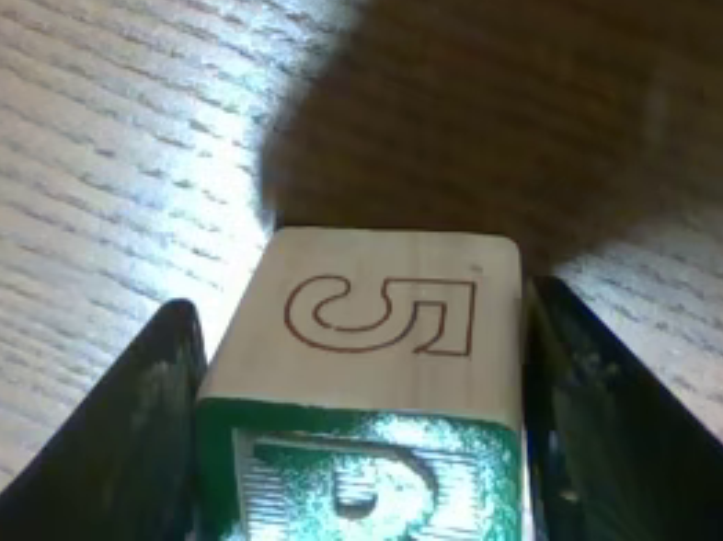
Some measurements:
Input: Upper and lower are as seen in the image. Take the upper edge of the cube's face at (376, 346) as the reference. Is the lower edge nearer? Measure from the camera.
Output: yes
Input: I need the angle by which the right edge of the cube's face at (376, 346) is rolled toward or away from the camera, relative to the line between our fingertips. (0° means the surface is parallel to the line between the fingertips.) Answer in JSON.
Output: {"direction": "toward", "degrees": 2}
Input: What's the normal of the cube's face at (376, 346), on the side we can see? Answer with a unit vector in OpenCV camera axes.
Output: x=-0.02, y=-0.82, z=-0.58
